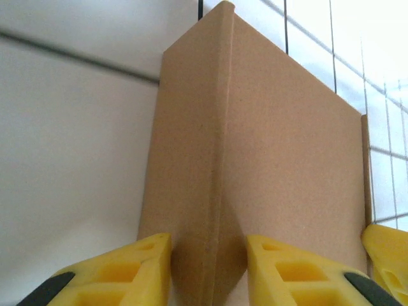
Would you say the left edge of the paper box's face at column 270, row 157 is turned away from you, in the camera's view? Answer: nope
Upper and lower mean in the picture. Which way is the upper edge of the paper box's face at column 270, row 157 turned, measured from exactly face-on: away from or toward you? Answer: away
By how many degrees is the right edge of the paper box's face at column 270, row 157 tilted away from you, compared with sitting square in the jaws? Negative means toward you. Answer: 41
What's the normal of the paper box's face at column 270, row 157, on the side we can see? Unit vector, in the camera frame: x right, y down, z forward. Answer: x=0.65, y=-0.10, z=-0.76
